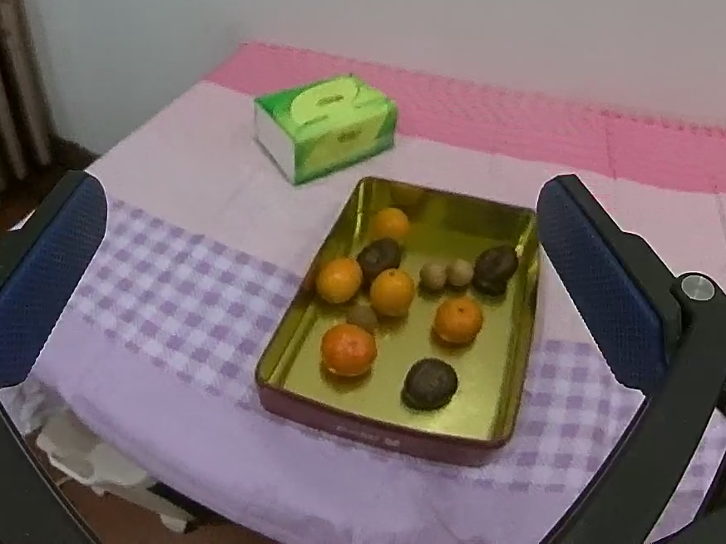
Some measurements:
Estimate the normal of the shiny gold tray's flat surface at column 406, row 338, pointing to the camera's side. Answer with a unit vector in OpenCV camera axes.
x=0.07, y=-0.62, z=-0.78

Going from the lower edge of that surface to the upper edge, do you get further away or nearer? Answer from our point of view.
Further away.

